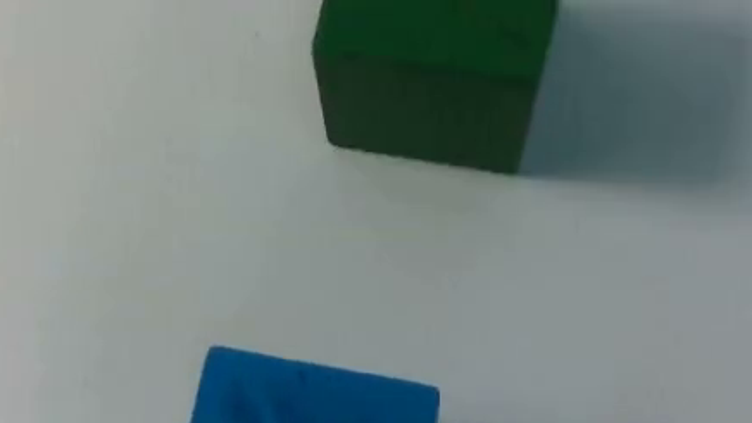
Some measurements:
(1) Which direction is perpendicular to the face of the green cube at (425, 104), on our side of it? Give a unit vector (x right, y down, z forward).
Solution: [-0.21, 0.91, -0.36]
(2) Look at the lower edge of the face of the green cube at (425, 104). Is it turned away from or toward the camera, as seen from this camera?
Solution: Away.
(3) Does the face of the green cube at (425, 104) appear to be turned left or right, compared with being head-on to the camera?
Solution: Left.
